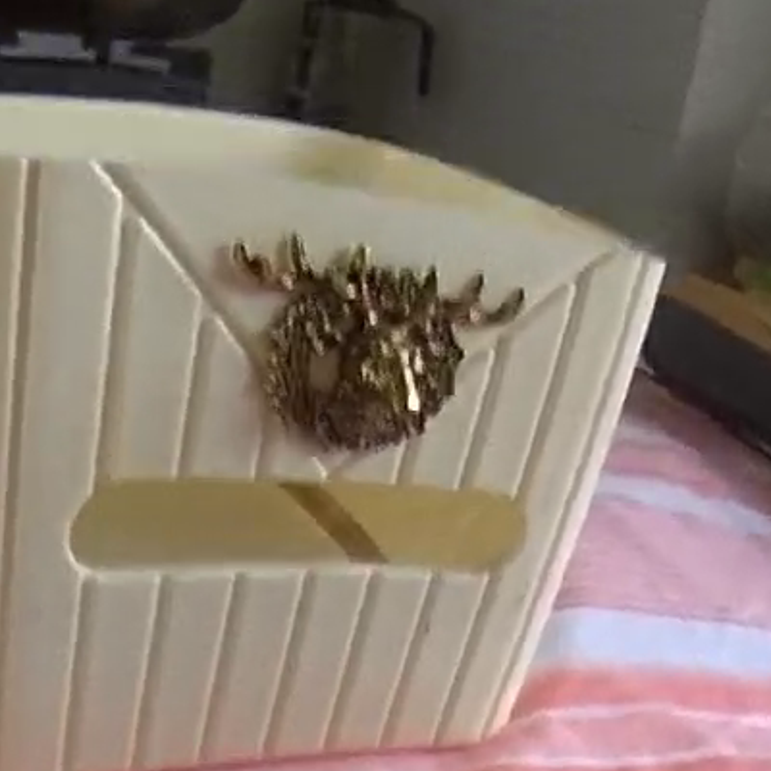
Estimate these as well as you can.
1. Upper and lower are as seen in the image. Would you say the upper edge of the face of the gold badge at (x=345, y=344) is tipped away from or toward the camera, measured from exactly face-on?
toward
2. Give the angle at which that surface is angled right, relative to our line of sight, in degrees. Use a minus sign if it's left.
29
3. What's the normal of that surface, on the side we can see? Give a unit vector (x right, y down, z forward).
[0.49, 0.32, -0.81]
